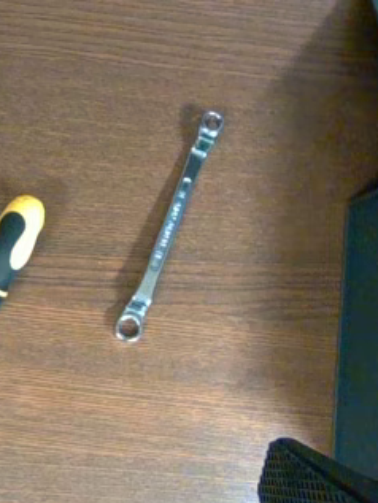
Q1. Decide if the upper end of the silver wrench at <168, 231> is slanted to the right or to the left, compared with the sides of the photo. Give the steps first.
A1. Ends: upper <215, 112>; lower <125, 341>
Result: right

